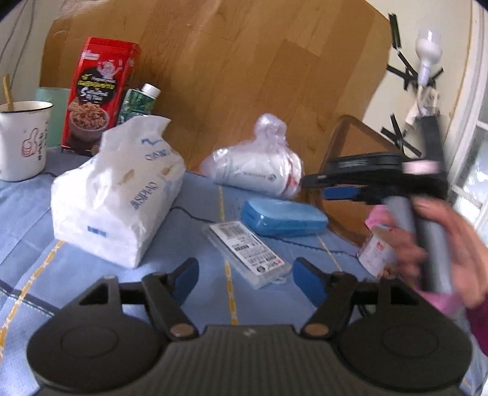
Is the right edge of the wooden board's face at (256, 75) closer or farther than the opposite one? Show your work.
Normal (right, down, forward): (0.17, 0.47, -0.87)
Result: Farther
